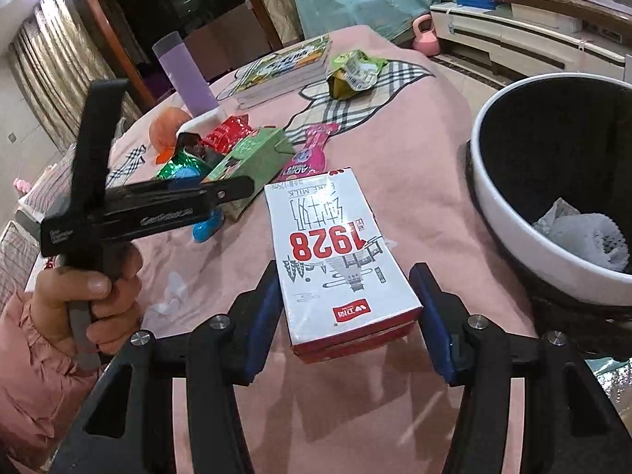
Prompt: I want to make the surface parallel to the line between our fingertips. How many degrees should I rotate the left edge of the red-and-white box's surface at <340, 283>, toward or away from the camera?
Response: turn it toward the camera by 2°

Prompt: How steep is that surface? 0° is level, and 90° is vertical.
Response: 19°

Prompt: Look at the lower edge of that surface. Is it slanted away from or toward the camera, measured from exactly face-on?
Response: toward the camera

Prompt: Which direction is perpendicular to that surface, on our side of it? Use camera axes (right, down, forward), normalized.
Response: [-0.11, -0.63, -0.77]

